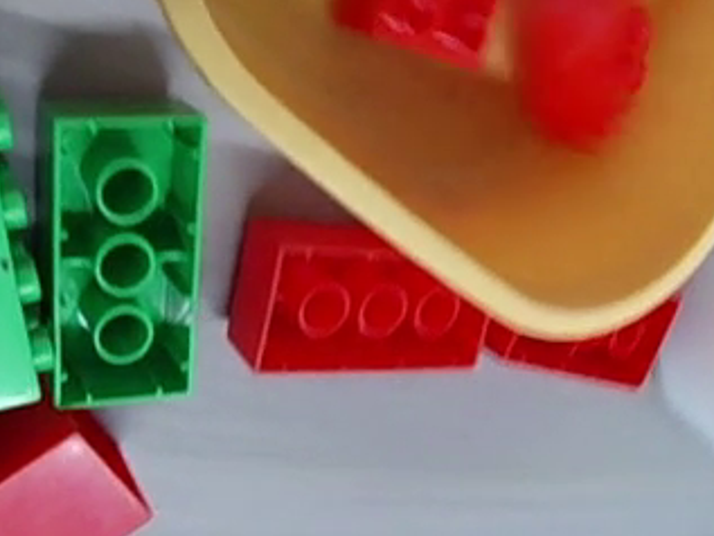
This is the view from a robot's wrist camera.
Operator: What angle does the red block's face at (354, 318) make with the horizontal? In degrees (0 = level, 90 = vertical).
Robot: 2 deg
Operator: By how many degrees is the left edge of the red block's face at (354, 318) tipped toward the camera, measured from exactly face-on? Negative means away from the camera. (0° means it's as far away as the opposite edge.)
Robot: 29
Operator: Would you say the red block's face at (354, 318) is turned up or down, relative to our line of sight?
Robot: Down
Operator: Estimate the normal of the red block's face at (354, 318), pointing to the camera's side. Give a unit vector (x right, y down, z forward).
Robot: x=0.45, y=0.32, z=-0.83
